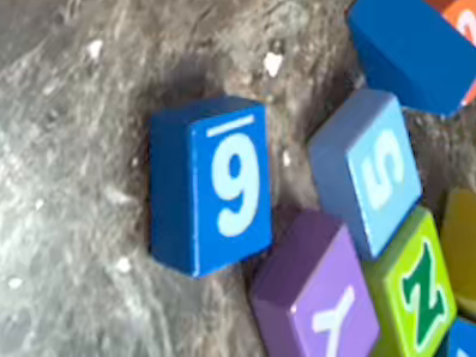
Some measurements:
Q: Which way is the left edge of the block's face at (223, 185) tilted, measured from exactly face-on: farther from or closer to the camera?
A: closer to the camera
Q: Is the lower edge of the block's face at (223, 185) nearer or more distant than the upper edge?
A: more distant
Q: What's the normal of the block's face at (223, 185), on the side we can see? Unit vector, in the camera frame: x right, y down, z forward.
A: [0.72, 0.16, -0.68]
